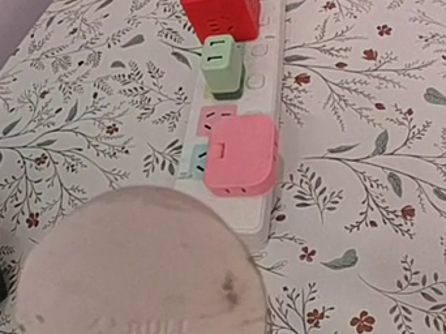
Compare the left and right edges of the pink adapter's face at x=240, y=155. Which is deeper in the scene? The left edge
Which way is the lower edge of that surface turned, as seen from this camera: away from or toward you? Toward me
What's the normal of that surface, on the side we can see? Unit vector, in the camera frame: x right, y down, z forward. x=-0.38, y=-0.48, z=-0.79
